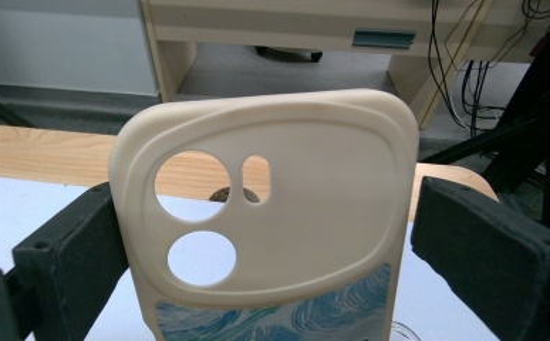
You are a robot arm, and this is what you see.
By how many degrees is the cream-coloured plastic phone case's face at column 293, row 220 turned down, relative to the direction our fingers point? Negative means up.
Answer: 2
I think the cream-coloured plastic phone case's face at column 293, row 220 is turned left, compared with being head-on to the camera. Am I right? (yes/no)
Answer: No.
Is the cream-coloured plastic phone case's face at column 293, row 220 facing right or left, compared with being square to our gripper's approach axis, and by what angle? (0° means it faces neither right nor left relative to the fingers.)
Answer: 5° right.
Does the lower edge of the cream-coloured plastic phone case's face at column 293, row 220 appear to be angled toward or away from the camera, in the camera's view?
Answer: Away from the camera.
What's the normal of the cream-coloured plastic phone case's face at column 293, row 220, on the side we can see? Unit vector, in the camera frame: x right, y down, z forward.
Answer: x=0.18, y=0.34, z=-0.92
